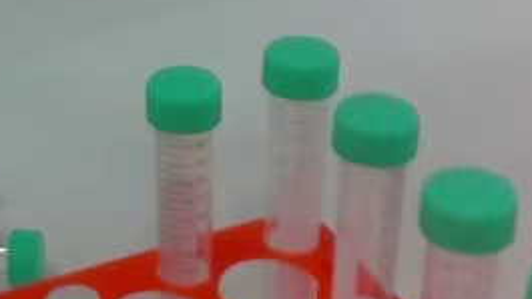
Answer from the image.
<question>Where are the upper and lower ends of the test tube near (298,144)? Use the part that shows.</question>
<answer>(303,37) and (293,253)</answer>
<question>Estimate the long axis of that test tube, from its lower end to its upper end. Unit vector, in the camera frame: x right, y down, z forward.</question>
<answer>x=0.04, y=-0.83, z=-0.56</answer>
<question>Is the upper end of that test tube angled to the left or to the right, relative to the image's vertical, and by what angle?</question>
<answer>to the right by 3°</answer>
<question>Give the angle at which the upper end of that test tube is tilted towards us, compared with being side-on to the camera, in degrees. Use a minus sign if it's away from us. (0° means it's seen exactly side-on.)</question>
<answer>34</answer>
